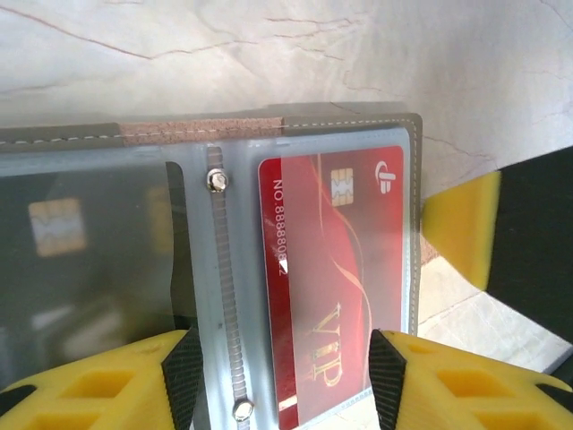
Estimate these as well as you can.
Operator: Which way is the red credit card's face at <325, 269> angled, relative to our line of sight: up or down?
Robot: down
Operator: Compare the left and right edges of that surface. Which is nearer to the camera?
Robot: the left edge
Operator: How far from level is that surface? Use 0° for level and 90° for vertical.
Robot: 2 deg
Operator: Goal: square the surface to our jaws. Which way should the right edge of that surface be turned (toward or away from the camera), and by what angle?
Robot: turn it toward the camera by 33 deg
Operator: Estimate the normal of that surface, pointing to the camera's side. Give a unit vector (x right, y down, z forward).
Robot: (0.56, 0.13, -0.82)
